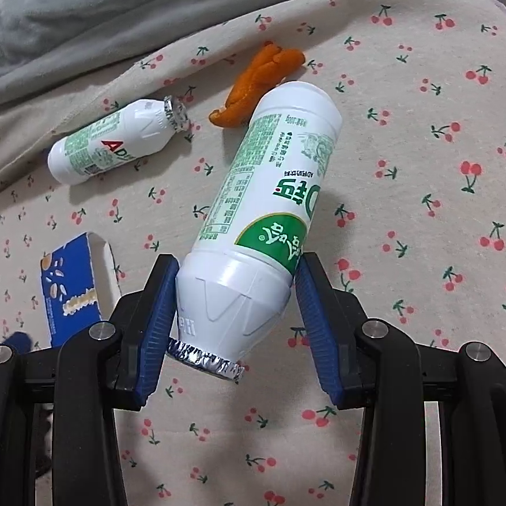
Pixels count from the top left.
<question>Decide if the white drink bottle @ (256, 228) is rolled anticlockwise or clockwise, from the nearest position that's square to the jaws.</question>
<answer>Clockwise</answer>
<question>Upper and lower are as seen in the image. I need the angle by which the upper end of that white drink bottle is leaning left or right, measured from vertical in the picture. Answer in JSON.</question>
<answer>{"direction": "right", "degrees": 21}</answer>
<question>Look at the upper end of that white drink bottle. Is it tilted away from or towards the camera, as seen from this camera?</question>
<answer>Away</answer>
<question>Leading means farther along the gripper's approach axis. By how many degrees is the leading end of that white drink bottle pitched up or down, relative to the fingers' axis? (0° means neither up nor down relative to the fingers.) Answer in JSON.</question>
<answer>{"direction": "up", "degrees": 44}</answer>
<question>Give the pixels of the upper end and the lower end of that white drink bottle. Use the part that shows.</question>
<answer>(308, 83) and (199, 371)</answer>
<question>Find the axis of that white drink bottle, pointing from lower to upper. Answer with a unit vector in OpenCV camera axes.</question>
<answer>(0.33, -0.89, 0.30)</answer>
